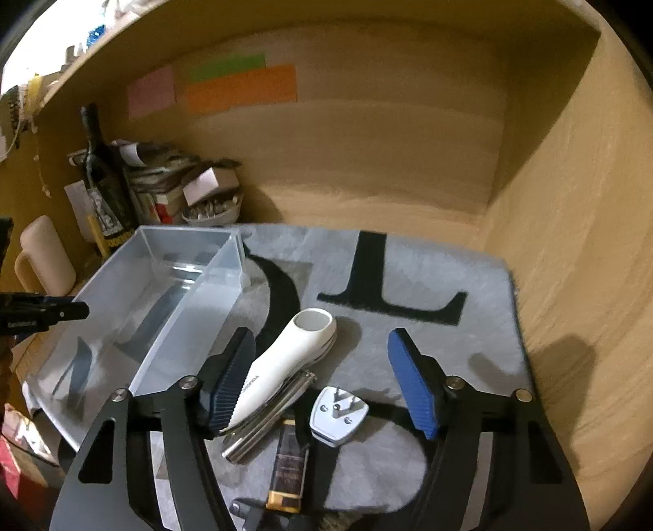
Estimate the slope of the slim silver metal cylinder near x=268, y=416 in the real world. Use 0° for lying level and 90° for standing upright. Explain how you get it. Ends: left x=224, y=457; right x=311, y=371
Axis, right to left (right, down, forward): (-0.60, 0.53, -0.59)
Up: (0.00, -0.77, -0.64)
Result: 2°
